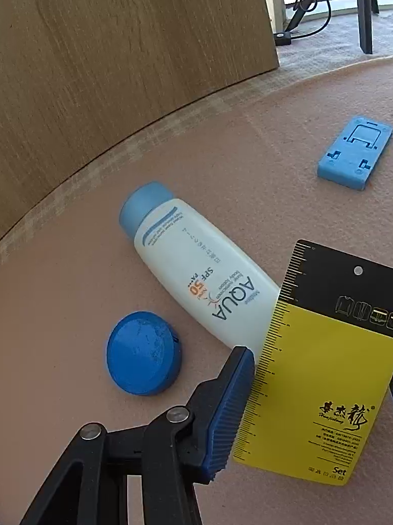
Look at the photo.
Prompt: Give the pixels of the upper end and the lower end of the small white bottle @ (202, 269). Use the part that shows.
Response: (137, 189) and (272, 344)

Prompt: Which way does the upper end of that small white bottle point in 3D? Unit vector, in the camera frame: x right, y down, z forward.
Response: x=-0.57, y=-0.64, z=0.52

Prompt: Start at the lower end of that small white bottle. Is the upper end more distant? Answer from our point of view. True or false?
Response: true

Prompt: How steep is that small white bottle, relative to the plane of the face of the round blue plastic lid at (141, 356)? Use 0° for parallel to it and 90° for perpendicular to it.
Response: 3°

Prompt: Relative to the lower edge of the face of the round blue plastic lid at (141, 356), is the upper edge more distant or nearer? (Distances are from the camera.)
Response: more distant

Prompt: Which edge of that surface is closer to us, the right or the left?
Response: right

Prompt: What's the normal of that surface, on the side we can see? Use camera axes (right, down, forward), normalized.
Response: x=-0.36, y=-0.42, z=-0.83

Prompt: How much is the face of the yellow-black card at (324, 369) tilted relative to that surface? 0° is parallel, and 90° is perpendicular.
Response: 20°

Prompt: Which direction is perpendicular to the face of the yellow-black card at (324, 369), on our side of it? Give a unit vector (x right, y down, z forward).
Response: x=-0.45, y=-0.08, z=-0.89

